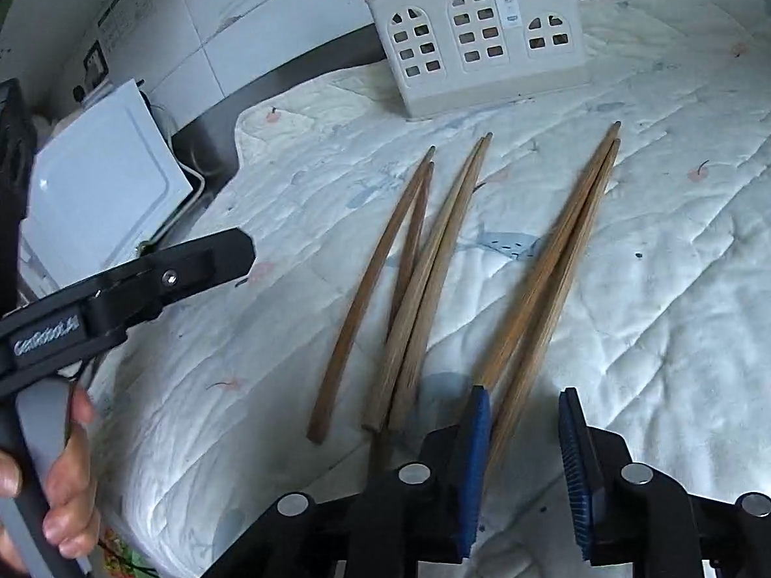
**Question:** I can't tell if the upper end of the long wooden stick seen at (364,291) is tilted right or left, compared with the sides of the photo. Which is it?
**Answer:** right

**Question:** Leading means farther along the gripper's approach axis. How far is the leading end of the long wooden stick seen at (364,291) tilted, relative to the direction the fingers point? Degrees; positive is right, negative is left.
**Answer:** 3

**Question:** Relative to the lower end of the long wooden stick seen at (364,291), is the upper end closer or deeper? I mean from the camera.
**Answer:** deeper

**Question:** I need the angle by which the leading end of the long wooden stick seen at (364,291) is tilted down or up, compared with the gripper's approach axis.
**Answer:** up by 33 degrees

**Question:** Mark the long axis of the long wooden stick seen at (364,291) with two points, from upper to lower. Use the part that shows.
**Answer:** (432,146) and (311,442)

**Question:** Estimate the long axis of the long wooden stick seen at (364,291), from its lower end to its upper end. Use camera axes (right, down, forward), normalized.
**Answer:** x=0.27, y=-0.72, z=0.64

